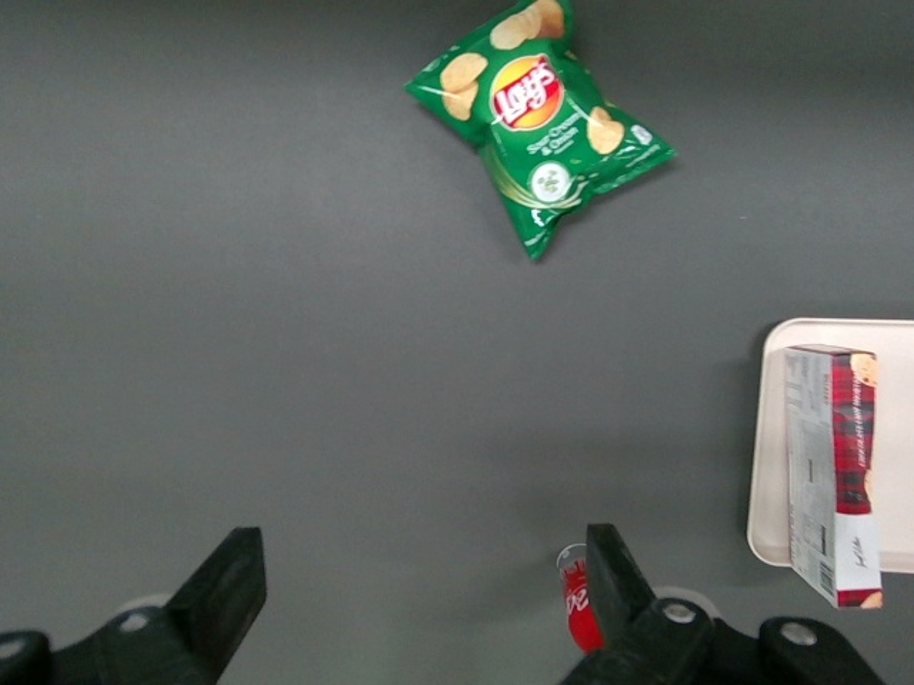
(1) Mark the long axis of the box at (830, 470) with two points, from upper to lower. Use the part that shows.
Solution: (827, 344) and (835, 606)
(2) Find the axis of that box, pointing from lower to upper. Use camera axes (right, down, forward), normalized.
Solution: x=-0.04, y=-1.00, z=-0.01
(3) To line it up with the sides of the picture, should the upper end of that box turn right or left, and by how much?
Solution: turn it right by 2 deg
